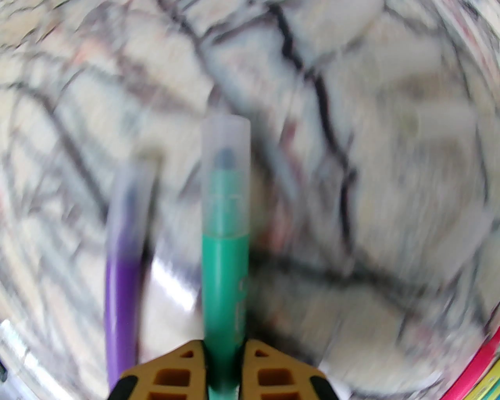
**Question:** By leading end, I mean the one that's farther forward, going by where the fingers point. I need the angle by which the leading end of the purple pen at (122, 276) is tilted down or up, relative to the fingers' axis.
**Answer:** 66° up

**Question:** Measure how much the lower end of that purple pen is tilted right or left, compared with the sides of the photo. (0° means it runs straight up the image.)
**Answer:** 4° left

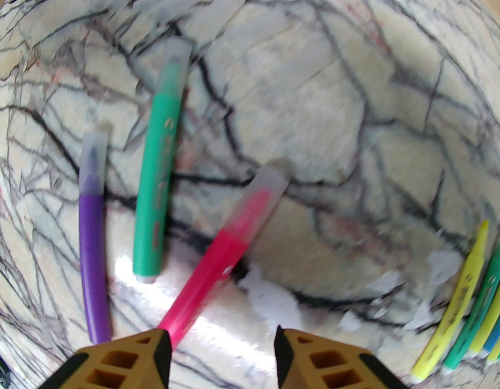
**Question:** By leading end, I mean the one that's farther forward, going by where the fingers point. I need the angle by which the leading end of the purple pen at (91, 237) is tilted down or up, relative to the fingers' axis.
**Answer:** 60° up

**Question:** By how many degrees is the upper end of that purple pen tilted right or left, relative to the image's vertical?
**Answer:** 2° left

